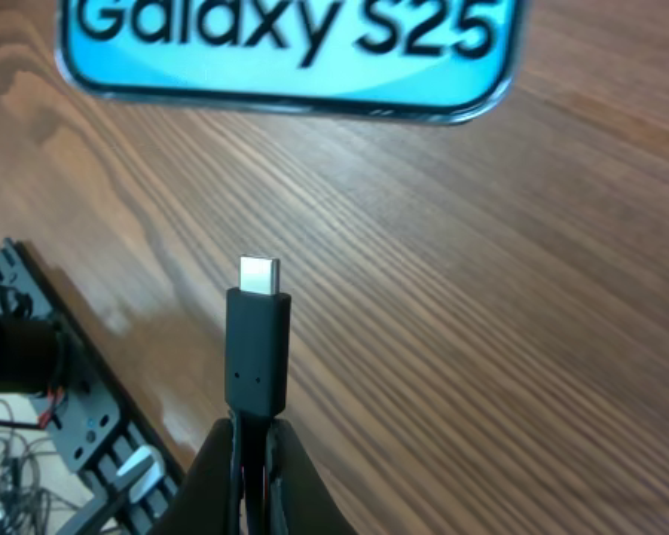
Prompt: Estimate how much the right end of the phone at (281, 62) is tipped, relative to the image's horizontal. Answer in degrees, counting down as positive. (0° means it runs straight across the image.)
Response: 1

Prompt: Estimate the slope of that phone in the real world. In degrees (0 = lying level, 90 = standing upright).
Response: 18 degrees

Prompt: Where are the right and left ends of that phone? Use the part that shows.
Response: (514, 68) and (58, 59)

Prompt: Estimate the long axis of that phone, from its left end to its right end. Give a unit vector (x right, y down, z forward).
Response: [1.00, 0.09, -0.01]

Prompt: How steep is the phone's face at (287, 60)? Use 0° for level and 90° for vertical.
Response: 29 degrees

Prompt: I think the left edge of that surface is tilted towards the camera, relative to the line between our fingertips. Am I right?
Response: nope

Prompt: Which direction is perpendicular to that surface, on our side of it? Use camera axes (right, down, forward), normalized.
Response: [-0.03, 0.19, -0.98]

